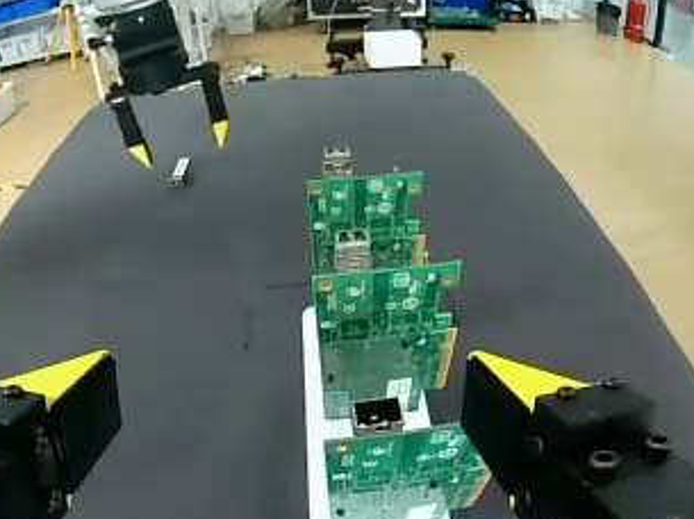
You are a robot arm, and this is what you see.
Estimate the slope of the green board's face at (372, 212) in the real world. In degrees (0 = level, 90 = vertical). 89°
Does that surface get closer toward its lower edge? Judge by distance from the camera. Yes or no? no
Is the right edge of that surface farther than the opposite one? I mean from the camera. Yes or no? yes
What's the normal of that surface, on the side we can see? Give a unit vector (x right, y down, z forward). [0.11, 0.64, -0.76]
